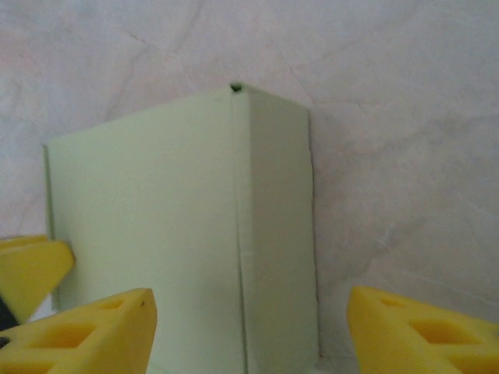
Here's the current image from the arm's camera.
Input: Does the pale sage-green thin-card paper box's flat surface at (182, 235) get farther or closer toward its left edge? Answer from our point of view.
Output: Farther.
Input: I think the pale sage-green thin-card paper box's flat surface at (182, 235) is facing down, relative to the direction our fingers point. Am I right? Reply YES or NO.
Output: NO
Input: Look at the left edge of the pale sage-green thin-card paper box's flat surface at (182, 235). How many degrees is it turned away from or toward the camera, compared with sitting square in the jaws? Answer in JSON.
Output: {"direction": "away", "degrees": 35}
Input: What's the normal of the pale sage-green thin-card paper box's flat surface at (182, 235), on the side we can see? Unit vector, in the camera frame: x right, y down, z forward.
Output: x=-0.58, y=0.06, z=-0.81
